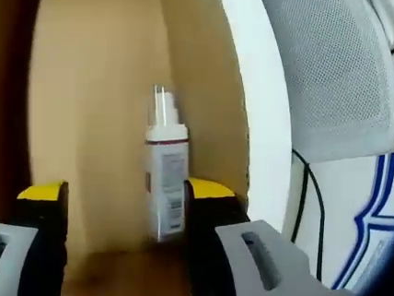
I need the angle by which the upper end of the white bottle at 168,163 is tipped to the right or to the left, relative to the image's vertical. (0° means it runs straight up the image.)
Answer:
to the left by 1°
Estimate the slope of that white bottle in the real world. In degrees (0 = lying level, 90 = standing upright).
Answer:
3°
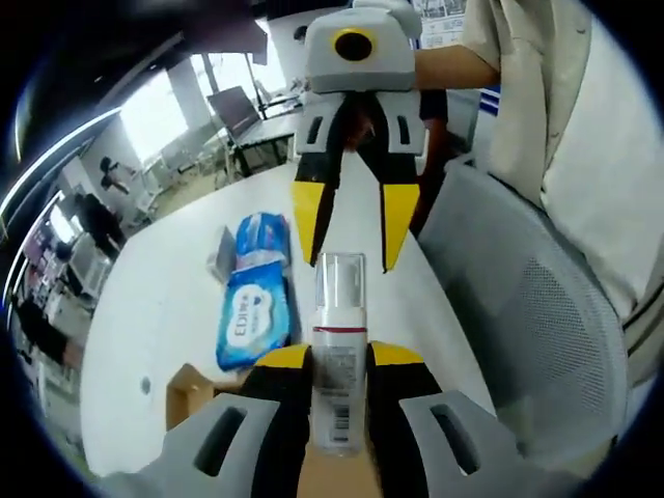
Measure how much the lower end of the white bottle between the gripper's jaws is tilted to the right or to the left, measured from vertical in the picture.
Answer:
to the left by 1°
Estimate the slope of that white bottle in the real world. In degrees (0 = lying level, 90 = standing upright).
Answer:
19°
